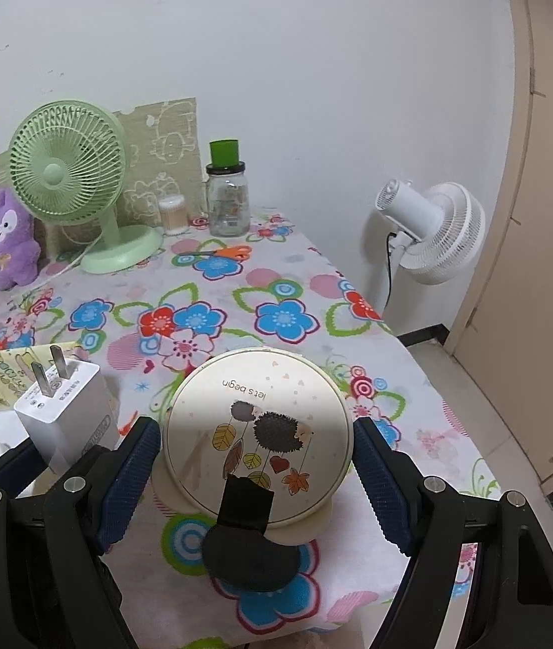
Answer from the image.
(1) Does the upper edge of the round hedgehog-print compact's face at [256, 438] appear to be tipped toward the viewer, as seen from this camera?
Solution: No.
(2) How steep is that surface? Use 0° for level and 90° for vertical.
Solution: 14 degrees.
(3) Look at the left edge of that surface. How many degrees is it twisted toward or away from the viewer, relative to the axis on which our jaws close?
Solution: Away by 2 degrees.
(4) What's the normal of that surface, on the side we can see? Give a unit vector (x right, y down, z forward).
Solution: [0.03, -0.57, -0.82]
